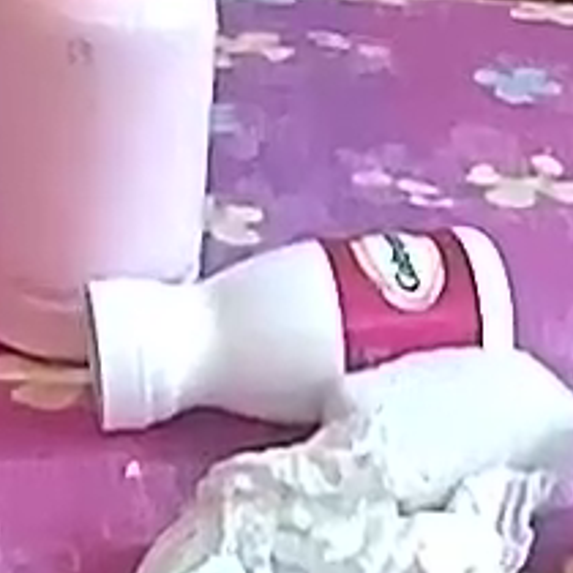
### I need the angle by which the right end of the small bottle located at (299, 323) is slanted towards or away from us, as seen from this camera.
5° away

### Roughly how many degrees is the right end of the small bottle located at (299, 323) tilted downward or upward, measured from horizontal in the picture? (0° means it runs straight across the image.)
14° up

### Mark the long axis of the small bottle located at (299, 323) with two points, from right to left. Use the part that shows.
(506, 270) and (92, 377)

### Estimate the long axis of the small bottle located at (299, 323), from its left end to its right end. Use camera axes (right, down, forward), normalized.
[0.96, -0.25, 0.08]

